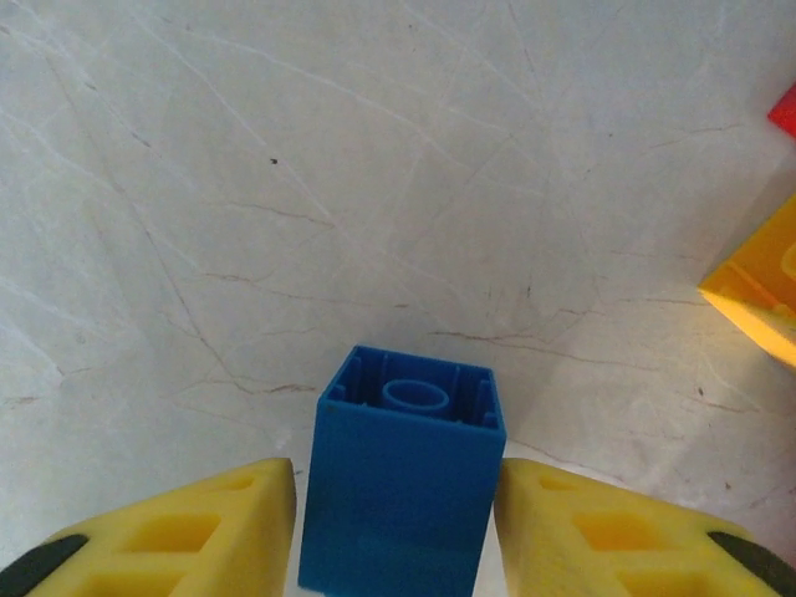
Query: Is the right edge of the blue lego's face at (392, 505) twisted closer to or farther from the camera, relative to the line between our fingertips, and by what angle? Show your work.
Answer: Normal (right, down, forward): [-0.10, 0.15, -0.98]
Line between the fingertips: [1.00, -0.01, 0.01]
Result: 7 degrees closer
